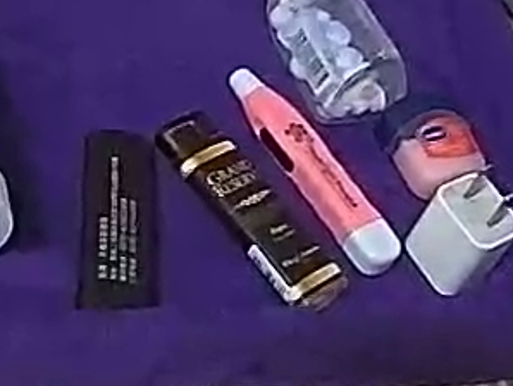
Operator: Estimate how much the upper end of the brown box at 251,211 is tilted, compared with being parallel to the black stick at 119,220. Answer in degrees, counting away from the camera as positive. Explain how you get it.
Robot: Ends: upper 173,119; lower 328,305
Axis, lower to upper (right, down, forward): [-0.62, -0.71, 0.33]
Other ends: upper 118,131; lower 119,309
Other axis, lower to upper: [-0.09, -0.77, 0.63]
Result: -19
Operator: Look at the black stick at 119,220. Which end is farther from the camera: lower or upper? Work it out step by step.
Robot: Ends: upper 118,131; lower 119,309
Axis, lower to upper (right, down, forward): [-0.09, -0.77, 0.63]
Result: Upper.
